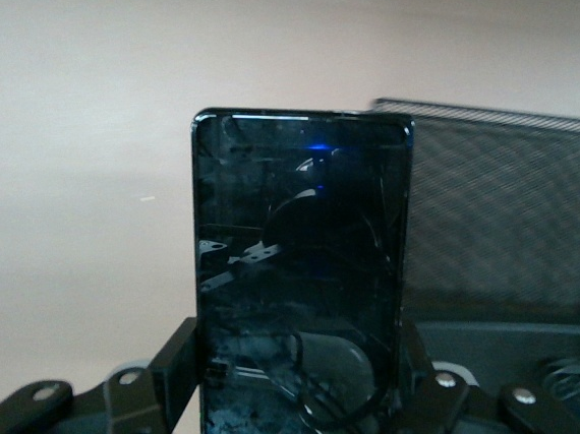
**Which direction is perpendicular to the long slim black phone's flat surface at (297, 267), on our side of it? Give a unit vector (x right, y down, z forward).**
x=-0.12, y=0.24, z=-0.96

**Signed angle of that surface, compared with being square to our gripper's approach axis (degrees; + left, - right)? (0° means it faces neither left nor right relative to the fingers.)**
2

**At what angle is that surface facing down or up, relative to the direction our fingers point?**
down by 4°

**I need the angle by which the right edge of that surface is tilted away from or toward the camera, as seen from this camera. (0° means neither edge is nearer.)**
toward by 6°

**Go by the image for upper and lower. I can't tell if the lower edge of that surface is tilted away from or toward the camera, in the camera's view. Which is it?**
away

